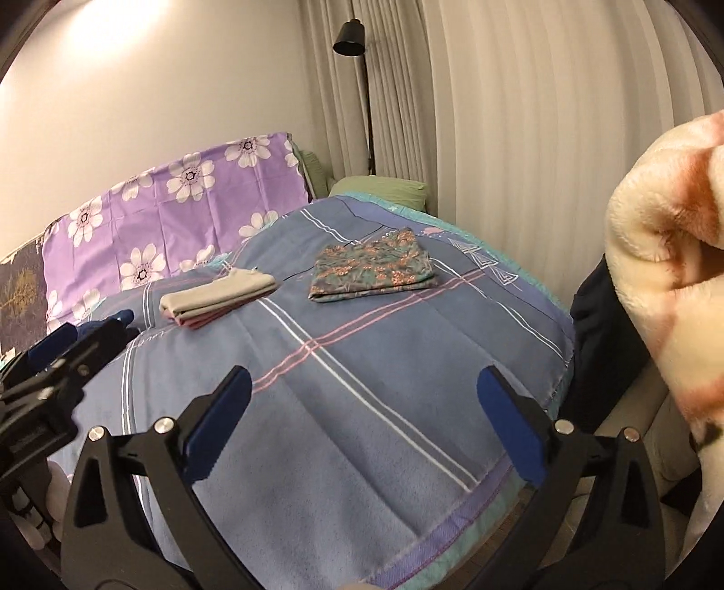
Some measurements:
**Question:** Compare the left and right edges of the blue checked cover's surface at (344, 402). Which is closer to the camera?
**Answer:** Right

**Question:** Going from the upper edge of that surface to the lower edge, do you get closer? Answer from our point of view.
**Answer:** Yes

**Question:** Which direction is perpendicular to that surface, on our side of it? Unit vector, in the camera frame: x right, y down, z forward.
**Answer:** [-0.10, -0.84, -0.54]

